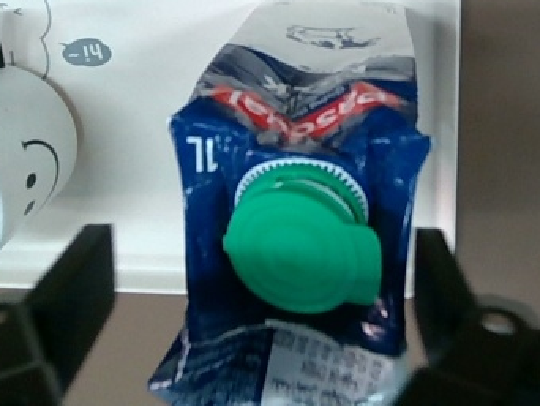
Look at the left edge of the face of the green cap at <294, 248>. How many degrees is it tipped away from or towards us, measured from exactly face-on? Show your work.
Normal (right, down, forward): (-0.21, 0.37, -0.90)
Result: Away by 11°.

